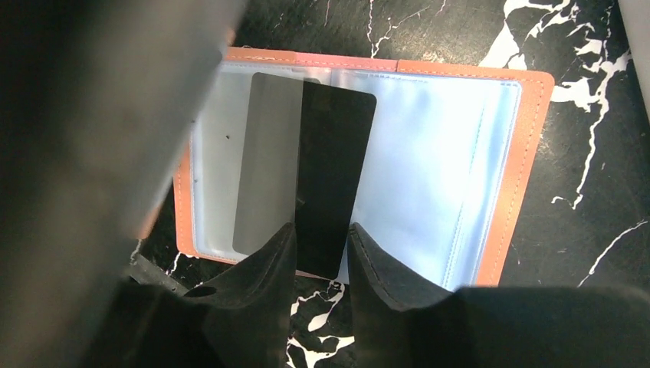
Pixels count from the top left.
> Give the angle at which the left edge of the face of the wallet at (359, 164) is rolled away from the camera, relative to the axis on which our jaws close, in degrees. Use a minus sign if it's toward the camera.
10
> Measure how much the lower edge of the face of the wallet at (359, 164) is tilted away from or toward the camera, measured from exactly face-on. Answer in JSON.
{"direction": "away", "degrees": 11}
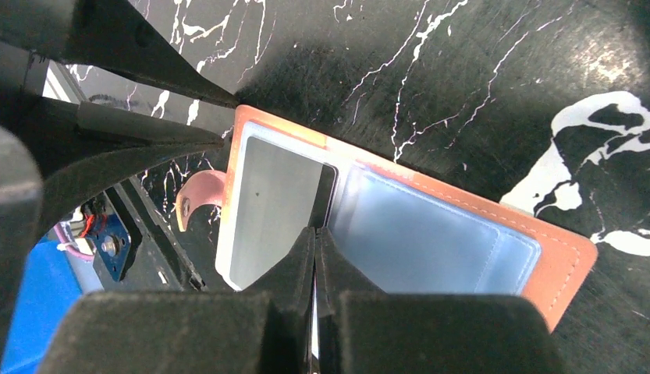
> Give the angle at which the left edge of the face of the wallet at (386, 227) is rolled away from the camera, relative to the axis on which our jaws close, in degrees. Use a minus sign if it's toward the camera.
36
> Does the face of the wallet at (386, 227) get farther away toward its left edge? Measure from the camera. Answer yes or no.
Yes
